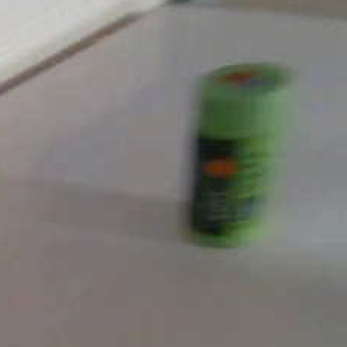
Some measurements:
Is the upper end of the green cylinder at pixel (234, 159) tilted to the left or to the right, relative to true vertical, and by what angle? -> Right by 1 degree.
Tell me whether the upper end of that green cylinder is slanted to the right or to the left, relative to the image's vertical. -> Right.
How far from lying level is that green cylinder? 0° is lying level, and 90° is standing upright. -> 87 degrees.
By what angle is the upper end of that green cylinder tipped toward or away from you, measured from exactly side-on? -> Toward by 29 degrees.
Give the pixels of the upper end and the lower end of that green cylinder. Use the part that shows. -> (250, 64) and (220, 246)
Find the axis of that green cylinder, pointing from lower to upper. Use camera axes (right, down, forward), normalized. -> x=0.03, y=-0.87, z=-0.49
